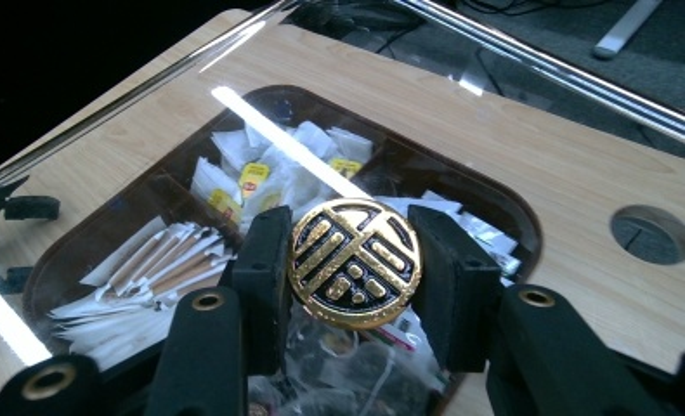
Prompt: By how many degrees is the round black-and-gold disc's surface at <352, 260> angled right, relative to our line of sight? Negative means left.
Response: -1

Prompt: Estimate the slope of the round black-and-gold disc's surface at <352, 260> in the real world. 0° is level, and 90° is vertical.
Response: 11°

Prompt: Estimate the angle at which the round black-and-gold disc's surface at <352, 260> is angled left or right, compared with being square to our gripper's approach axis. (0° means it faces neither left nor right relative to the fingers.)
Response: left by 9°

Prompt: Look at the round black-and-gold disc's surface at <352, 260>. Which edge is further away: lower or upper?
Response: the upper edge

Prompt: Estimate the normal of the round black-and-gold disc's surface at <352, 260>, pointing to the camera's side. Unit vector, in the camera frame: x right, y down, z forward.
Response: (-0.04, -0.40, -0.92)

